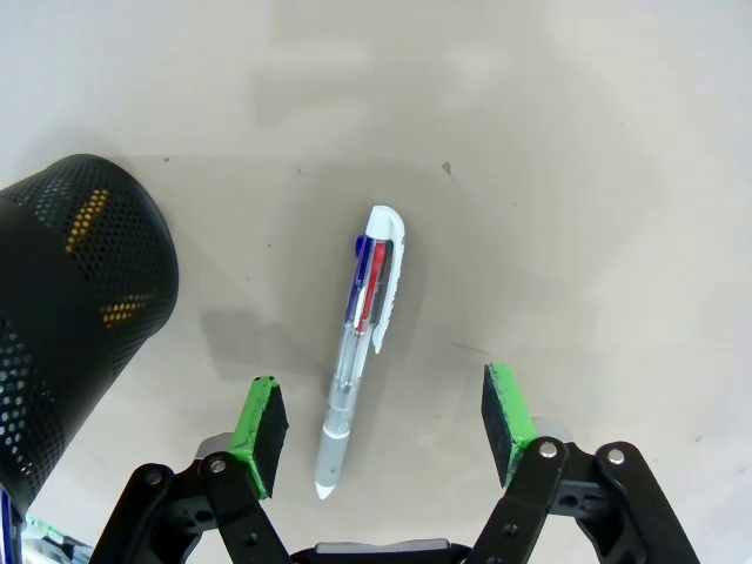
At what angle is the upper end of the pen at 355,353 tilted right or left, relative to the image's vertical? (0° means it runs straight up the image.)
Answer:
14° right
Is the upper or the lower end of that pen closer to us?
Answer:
The upper end
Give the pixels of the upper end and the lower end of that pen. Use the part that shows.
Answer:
392,208 and 319,498
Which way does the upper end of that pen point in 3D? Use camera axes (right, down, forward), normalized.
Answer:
(0.22, -0.87, -0.44)
